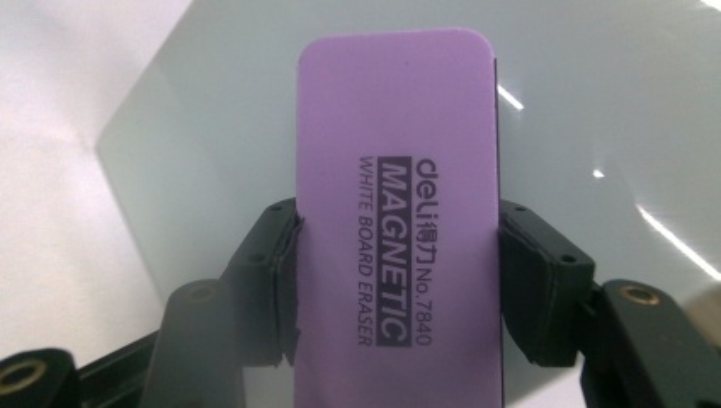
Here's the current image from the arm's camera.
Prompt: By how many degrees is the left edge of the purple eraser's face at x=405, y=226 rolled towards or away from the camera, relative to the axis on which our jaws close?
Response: Away from the camera by 8 degrees

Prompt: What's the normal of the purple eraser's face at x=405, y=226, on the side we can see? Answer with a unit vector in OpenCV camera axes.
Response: (-0.14, -0.04, -0.99)

